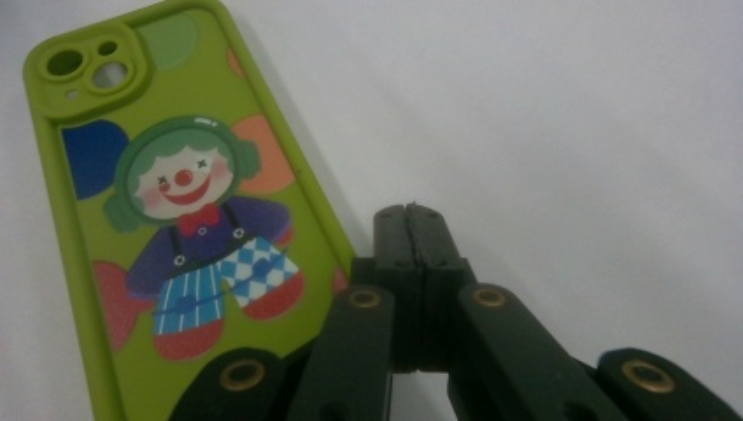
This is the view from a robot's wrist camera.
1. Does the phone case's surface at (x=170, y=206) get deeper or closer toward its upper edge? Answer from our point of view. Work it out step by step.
Normal (right, down, forward): x=0.00, y=-0.39, z=-0.92
Result: Deeper.
